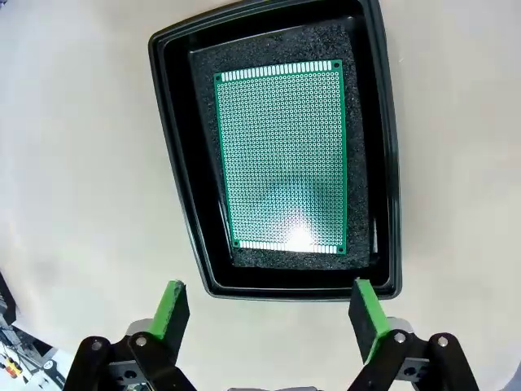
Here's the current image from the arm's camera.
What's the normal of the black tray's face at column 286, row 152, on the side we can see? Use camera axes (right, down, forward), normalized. [-0.29, 0.31, -0.91]
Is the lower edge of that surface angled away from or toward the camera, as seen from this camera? away from the camera
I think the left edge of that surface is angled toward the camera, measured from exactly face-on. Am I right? no
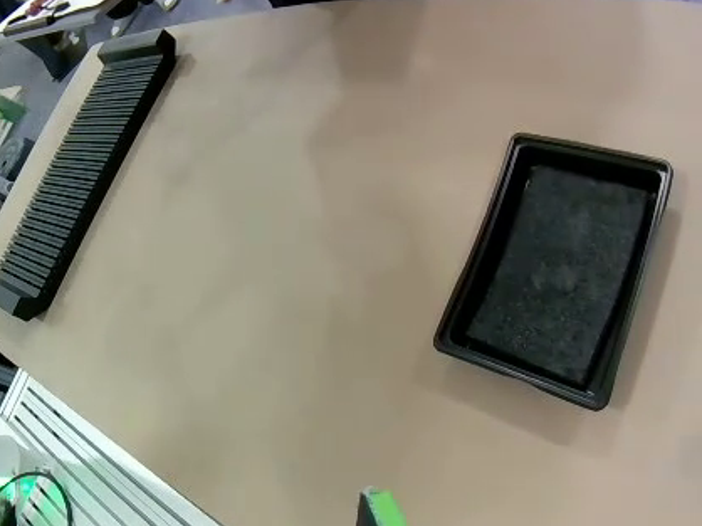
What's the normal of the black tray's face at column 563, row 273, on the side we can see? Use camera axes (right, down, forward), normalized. [-0.47, -0.43, -0.77]
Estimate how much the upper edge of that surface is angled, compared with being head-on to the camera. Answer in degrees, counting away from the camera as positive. 26
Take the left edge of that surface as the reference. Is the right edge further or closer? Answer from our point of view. closer
